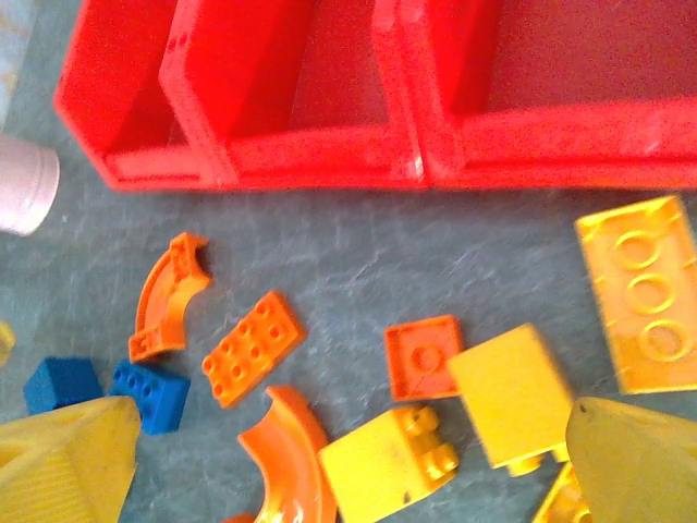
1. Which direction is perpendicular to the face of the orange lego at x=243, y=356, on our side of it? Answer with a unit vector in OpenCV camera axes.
(-0.45, -0.18, -0.87)
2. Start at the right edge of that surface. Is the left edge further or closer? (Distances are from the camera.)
further
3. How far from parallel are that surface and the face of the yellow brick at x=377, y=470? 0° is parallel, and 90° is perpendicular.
4 degrees
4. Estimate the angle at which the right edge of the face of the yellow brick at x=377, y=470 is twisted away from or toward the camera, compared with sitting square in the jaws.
toward by 29 degrees
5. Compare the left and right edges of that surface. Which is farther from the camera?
left
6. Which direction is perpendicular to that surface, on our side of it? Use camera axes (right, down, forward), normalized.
(-0.50, -0.21, -0.84)
